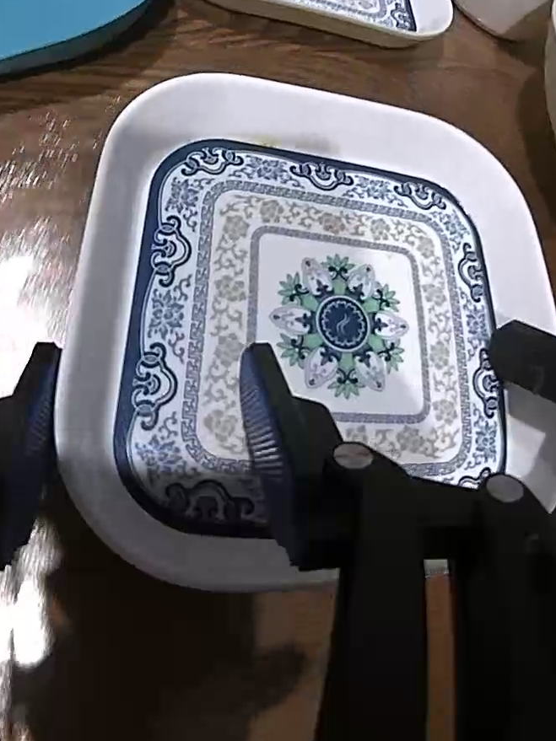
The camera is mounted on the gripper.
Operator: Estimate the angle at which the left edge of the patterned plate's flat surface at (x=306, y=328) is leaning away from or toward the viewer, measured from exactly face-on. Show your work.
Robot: Normal (right, down, forward): (0.30, -0.24, -0.92)
Result: toward the viewer by 21°
